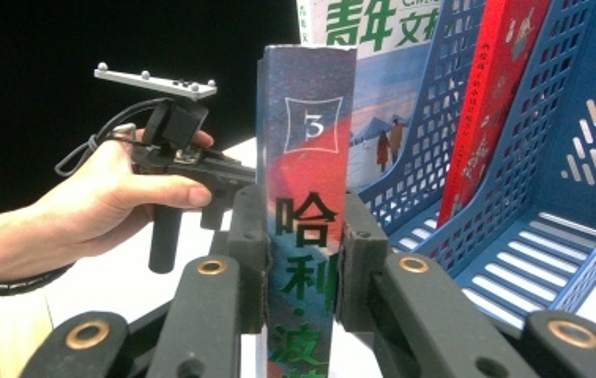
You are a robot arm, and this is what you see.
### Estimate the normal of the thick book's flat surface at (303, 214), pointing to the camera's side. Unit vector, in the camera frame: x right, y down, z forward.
x=0.09, y=0.27, z=-0.96

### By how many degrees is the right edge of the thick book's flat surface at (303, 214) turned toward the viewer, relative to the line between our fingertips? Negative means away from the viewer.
1

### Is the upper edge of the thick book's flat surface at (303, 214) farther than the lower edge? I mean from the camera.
no

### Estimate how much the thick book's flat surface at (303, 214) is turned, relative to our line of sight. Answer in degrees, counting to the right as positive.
6

